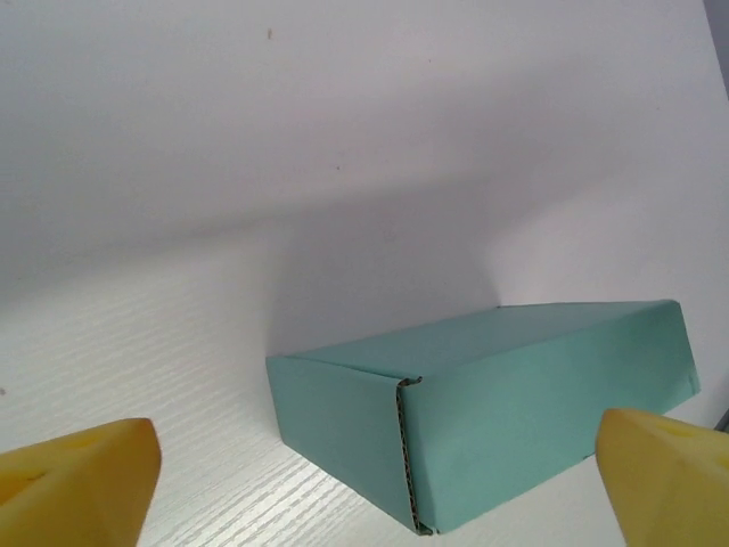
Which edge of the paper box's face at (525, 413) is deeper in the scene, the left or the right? the right edge
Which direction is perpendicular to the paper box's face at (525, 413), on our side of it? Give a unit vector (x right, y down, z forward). [0.50, -0.12, -0.86]
